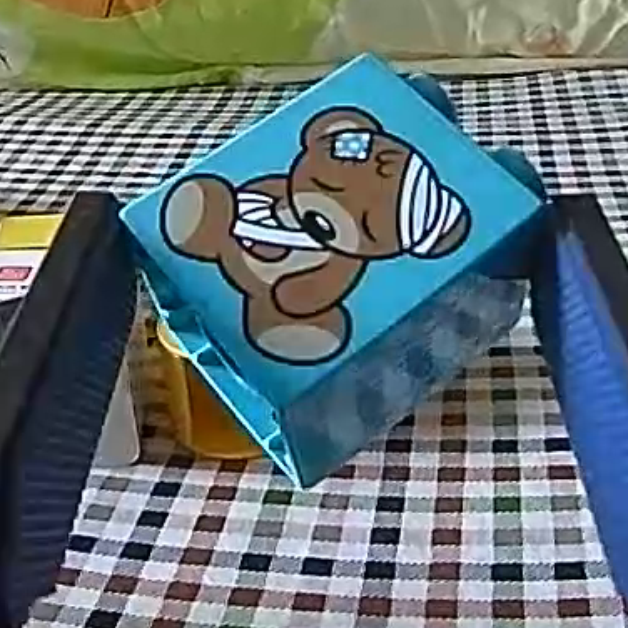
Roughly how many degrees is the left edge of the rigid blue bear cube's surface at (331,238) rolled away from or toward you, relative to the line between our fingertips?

Away by 4°.

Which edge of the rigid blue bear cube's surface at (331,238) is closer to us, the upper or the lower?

Lower.

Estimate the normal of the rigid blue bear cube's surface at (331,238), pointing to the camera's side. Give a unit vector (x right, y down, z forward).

[-0.08, -0.41, -0.91]

